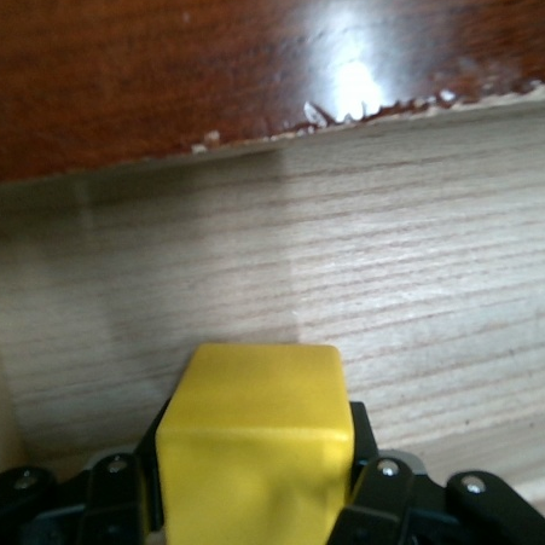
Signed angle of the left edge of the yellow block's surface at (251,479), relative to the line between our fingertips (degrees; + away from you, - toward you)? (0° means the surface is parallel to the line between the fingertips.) 2
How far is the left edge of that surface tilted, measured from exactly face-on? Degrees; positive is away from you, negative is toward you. 7
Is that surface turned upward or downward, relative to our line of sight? Downward.
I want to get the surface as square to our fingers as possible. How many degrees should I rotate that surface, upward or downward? Turn it upward by 6 deg.
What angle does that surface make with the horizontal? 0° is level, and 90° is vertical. 11 deg.
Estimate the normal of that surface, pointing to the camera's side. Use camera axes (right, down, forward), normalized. [-0.07, 0.24, -0.97]
